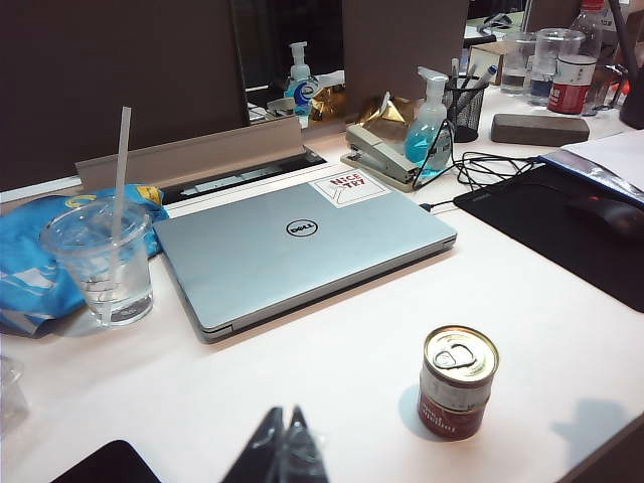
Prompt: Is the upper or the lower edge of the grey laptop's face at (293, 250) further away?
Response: Upper

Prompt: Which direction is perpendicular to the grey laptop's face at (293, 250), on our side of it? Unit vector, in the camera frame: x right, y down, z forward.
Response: [-0.03, -0.82, -0.57]

